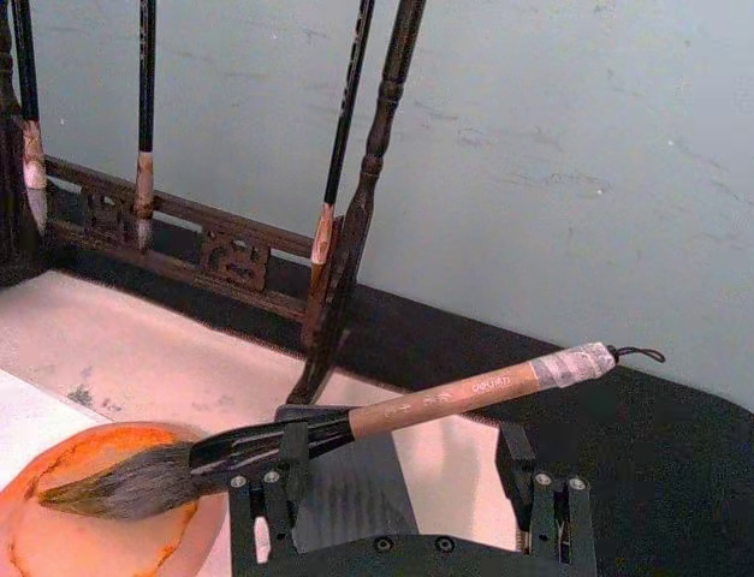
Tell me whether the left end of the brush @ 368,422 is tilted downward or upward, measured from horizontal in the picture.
Down.

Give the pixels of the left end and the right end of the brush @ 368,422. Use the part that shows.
39,510 and 658,342

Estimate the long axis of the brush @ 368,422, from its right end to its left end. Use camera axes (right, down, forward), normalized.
[-0.96, 0.27, 0.04]

